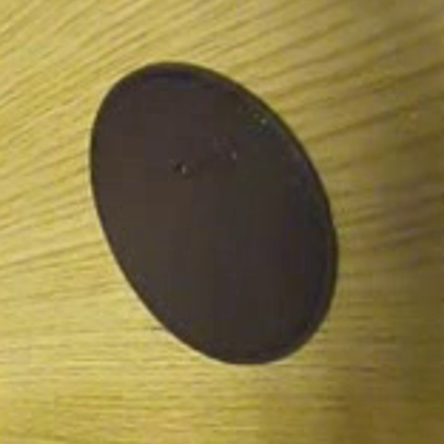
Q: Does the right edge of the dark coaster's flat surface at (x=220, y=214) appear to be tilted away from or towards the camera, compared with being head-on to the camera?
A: Towards the camera.
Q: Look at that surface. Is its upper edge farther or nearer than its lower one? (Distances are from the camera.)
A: Nearer.
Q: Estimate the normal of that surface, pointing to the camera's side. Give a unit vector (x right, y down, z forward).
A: x=-0.61, y=0.27, z=-0.74
